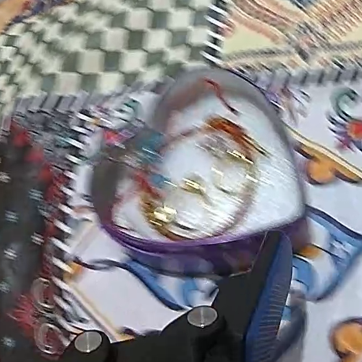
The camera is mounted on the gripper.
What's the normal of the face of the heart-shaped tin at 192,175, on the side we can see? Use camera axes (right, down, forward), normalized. [-0.16, -0.44, -0.88]
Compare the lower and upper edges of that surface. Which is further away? Upper
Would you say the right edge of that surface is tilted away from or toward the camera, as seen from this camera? Toward
